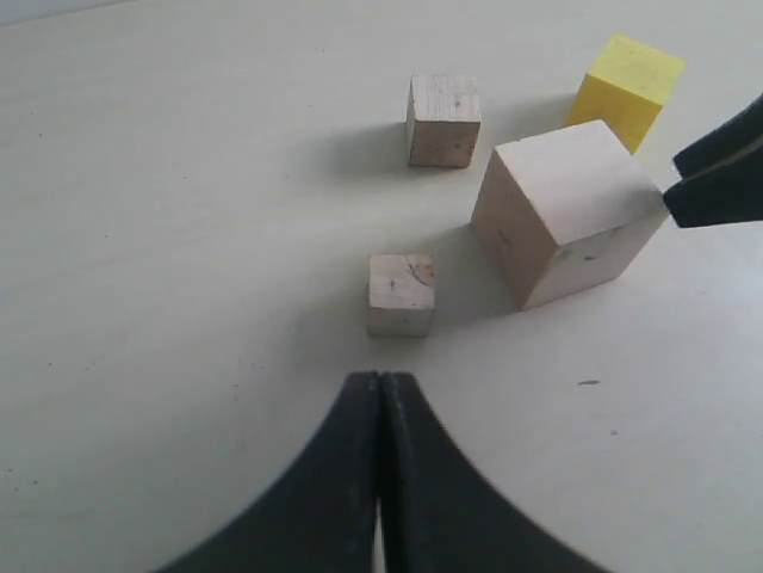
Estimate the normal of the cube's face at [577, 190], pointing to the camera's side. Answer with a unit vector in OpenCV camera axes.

(0.06, -0.49, -0.87)

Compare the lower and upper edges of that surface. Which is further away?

upper

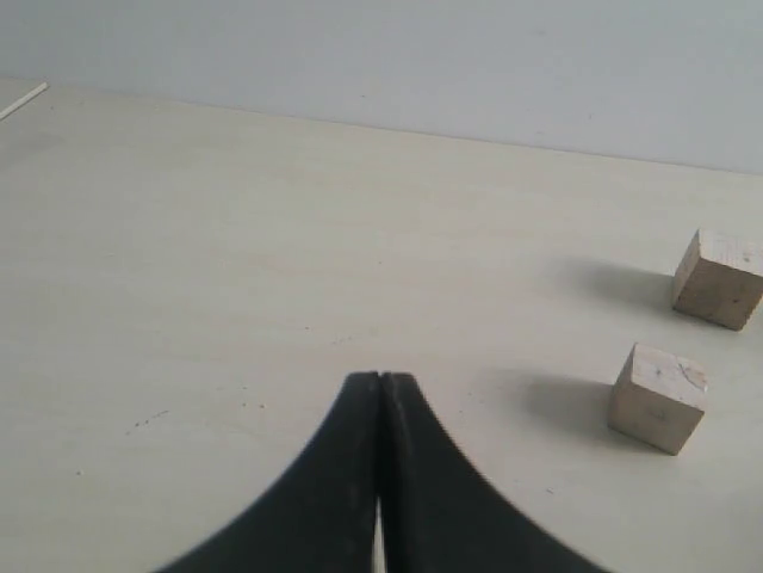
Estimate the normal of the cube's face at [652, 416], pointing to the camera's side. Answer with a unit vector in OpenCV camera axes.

(-0.44, 0.50, -0.74)

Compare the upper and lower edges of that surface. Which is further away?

lower

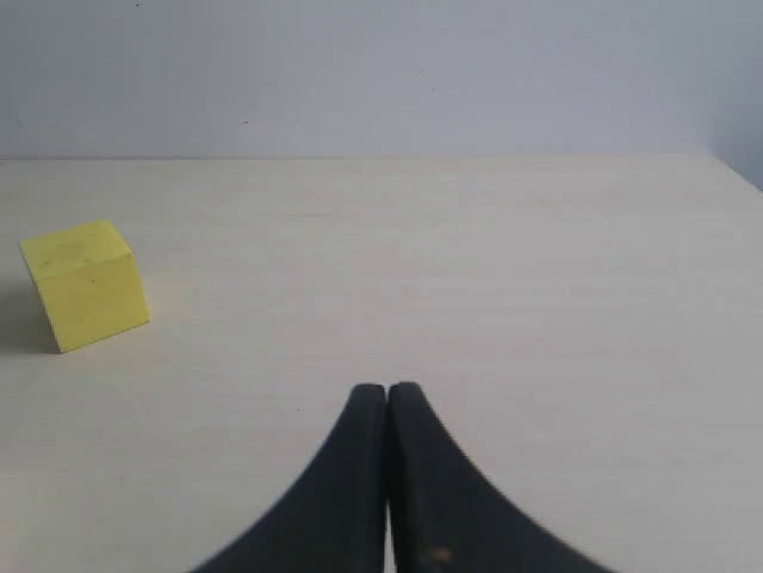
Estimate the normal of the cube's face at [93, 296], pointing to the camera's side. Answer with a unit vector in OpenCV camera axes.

(0.58, 0.44, -0.69)

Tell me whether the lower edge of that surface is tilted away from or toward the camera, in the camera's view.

away

